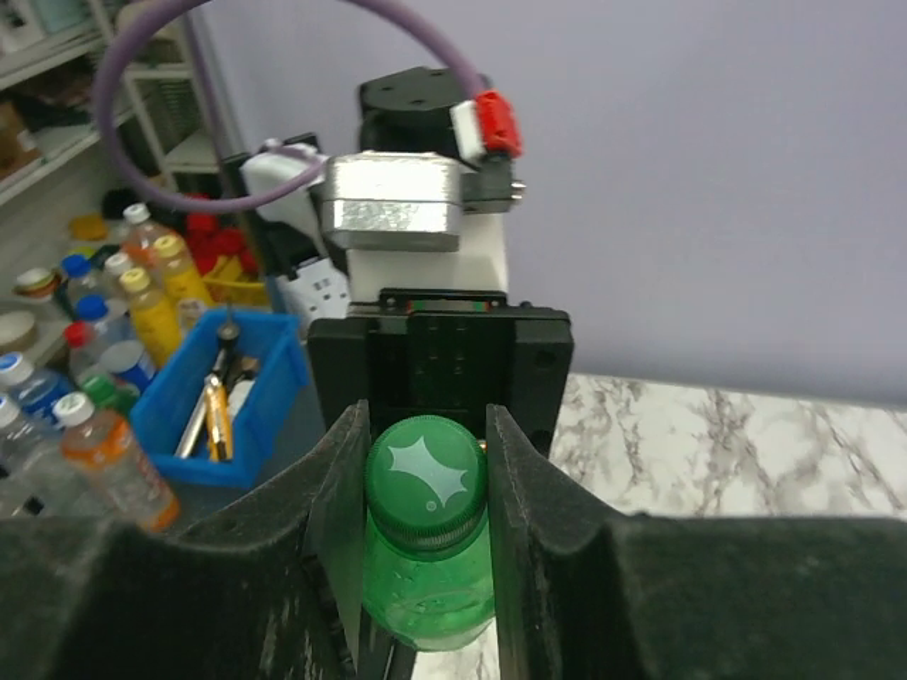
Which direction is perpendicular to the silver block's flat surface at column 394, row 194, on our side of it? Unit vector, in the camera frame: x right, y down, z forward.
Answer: (0.04, -0.02, -1.00)
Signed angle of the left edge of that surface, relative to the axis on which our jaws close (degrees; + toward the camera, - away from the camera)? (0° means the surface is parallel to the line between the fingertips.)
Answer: 3
